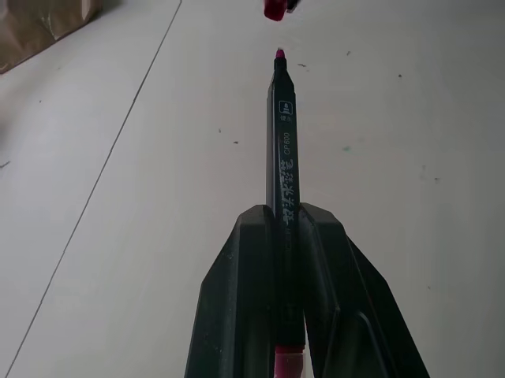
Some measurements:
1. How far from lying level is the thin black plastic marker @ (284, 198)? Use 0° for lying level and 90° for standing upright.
1 degree.
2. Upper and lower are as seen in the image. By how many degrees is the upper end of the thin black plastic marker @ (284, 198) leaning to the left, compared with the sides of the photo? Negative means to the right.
2
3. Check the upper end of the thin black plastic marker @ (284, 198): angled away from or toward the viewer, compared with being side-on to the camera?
Away from the viewer.
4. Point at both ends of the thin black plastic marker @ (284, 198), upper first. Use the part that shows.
(278, 49) and (291, 352)
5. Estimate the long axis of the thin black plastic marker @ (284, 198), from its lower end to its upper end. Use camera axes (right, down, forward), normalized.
x=0.01, y=-0.87, z=0.49
